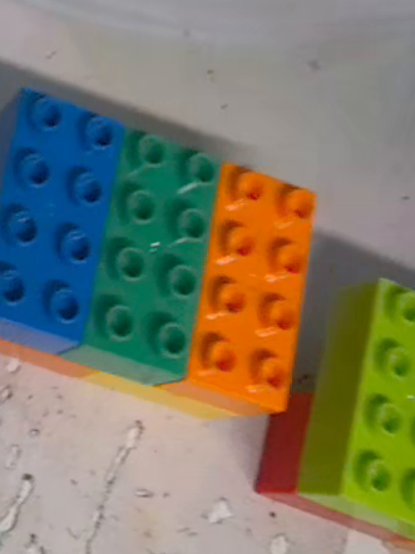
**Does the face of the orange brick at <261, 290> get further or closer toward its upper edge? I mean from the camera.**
Further.

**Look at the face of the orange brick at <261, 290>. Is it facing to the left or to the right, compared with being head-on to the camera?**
Right.

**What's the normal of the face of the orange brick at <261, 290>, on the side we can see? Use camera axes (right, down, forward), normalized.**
[0.52, -0.19, -0.83]

